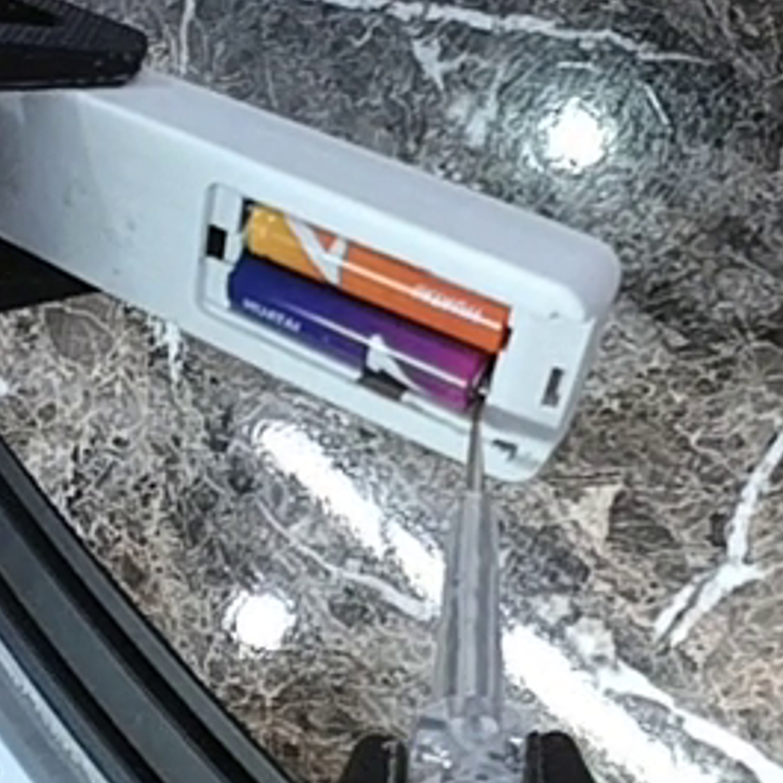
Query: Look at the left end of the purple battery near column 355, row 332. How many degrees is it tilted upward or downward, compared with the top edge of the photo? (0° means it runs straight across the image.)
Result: up by 23 degrees
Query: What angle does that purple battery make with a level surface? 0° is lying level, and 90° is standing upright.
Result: 13 degrees
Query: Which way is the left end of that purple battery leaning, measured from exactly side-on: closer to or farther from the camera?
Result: farther
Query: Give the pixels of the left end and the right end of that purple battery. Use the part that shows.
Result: column 229, row 278 and column 482, row 385
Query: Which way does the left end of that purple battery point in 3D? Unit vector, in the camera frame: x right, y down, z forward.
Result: x=-0.89, y=-0.38, z=0.25
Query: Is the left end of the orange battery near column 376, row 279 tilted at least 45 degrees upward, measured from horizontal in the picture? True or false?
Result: false
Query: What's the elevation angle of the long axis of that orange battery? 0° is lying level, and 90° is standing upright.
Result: 13 degrees
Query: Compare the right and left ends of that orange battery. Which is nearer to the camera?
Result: right
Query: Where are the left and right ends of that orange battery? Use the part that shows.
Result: column 247, row 224 and column 506, row 333
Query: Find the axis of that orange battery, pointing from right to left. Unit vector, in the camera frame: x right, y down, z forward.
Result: x=-0.88, y=-0.39, z=0.26
